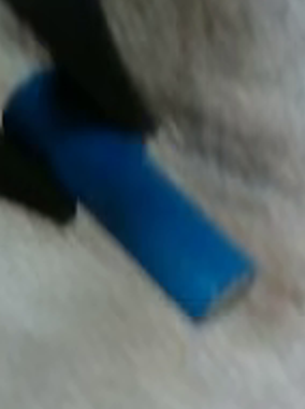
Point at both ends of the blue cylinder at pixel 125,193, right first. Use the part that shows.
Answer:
234,298 and 17,90
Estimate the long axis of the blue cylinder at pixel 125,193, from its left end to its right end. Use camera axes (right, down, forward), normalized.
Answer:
(0.68, 0.65, -0.34)
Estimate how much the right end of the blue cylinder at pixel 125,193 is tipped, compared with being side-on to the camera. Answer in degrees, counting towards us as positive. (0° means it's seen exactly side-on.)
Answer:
21
